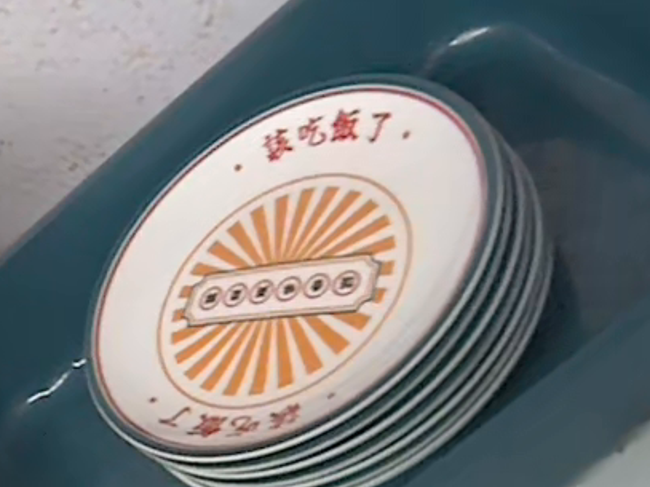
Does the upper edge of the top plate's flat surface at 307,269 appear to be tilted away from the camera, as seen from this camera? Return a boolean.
True
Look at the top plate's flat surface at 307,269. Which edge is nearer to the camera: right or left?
Right
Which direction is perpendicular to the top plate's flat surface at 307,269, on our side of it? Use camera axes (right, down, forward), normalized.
x=-0.44, y=-0.62, z=-0.65
